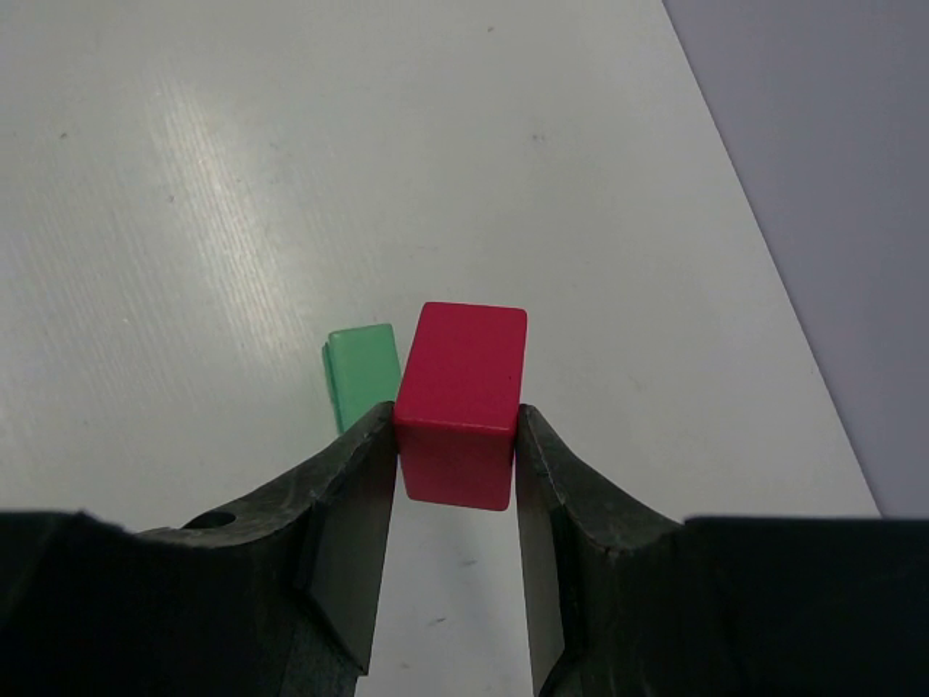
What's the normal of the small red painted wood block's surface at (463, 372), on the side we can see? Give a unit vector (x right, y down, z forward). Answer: x=-0.04, y=-0.64, z=-0.77
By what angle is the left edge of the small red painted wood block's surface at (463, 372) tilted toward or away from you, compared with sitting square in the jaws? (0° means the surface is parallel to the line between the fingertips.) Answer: 1 deg away.
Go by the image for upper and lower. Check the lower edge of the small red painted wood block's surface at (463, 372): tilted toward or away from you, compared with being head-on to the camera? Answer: Toward.
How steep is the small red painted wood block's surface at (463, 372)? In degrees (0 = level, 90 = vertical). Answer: 36 deg.
